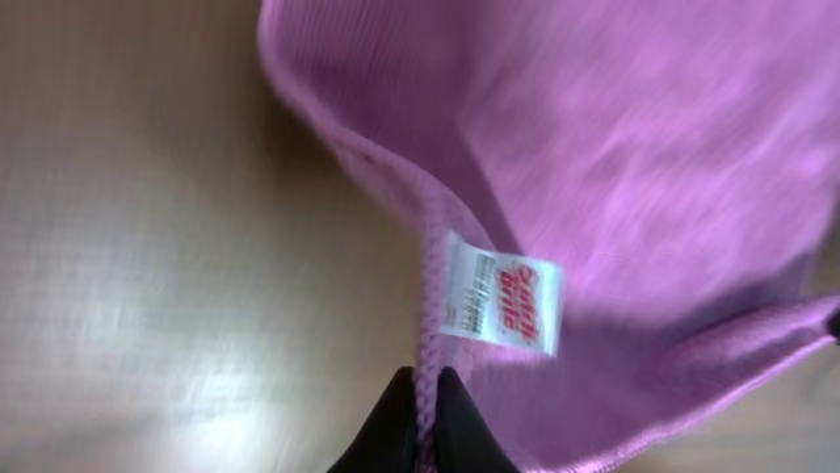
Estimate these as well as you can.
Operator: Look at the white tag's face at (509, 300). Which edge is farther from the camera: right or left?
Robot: The right edge
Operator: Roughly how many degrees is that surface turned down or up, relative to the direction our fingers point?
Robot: 21° up
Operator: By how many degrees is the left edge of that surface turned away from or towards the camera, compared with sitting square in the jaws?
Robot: 32° towards the camera
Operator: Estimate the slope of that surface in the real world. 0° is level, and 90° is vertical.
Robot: 15°
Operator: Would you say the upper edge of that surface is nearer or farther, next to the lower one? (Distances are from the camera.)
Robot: Nearer
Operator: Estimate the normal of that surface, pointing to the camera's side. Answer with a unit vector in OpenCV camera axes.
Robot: [0.53, 0.08, -0.85]
